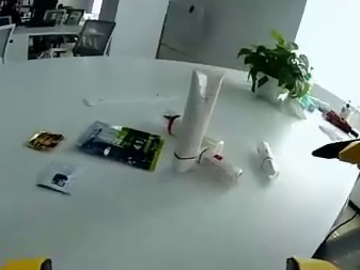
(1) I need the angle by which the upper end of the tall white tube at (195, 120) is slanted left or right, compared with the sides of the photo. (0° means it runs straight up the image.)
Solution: right by 16 degrees
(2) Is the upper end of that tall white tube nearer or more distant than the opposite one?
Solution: nearer
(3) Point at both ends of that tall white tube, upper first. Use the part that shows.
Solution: (210, 68) and (180, 171)
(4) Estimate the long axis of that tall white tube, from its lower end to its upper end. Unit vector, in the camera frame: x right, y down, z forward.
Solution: x=0.23, y=-0.87, z=-0.43
